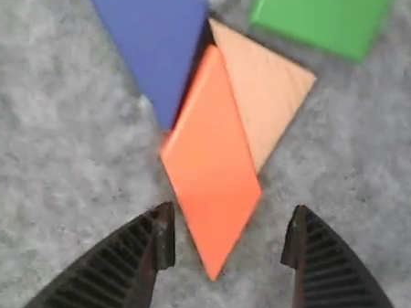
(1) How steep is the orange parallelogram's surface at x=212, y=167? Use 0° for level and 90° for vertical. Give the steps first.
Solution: Normal (right, down, forward): x=0.19, y=0.35, z=-0.92
Up: x=0.18, y=0.36, z=-0.92
Result: 1°
